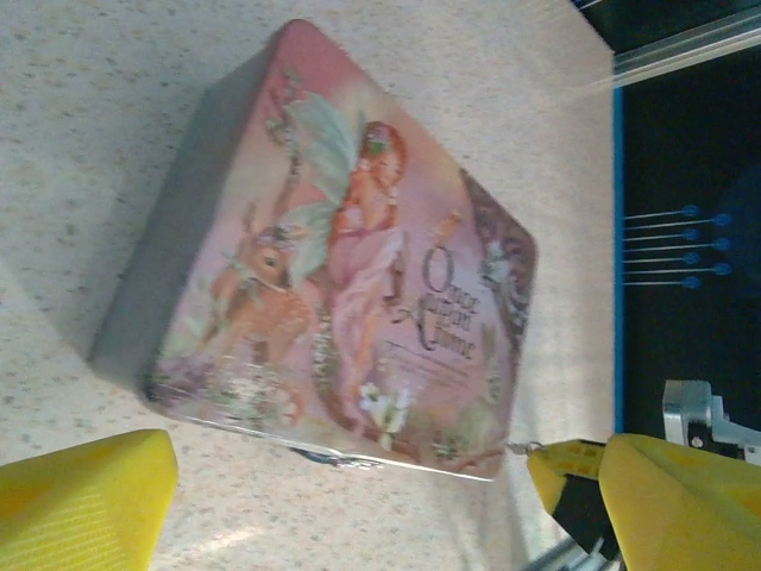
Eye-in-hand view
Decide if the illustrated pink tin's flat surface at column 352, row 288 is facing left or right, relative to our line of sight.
Right
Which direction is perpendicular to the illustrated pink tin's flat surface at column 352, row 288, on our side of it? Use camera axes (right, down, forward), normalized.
(0.71, -0.02, -0.71)
